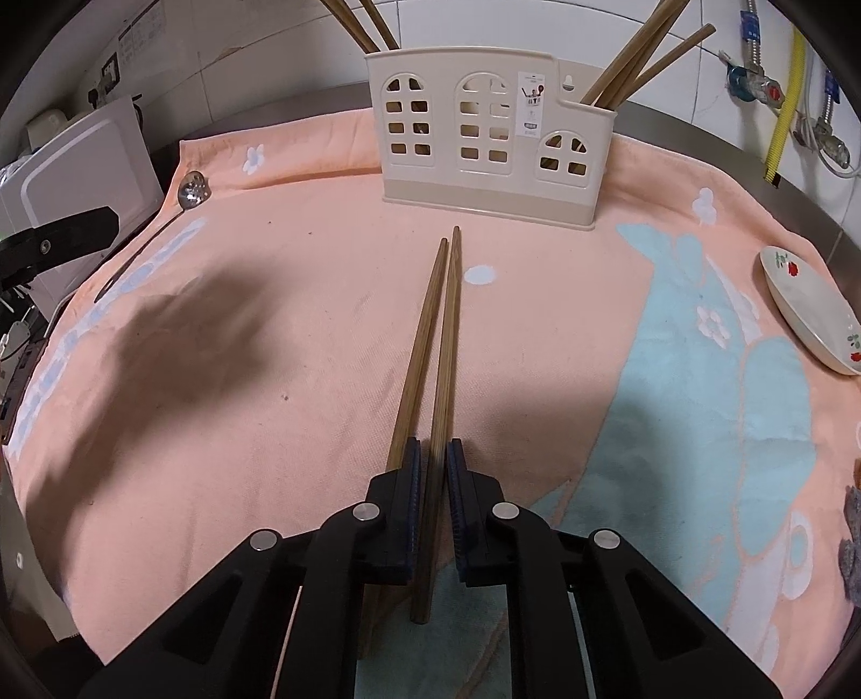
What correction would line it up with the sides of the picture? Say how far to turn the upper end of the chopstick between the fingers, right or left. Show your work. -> Ends: upper <458, 226>; lower <419, 623>
Result: Turn it 6 deg left.
